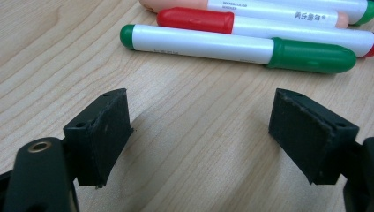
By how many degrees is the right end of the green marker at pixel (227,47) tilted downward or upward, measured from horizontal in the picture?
Down by 7°.
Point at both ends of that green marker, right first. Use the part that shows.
(354,63) and (120,35)
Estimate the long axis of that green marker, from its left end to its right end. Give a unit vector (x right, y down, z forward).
x=0.99, y=0.14, z=-0.07
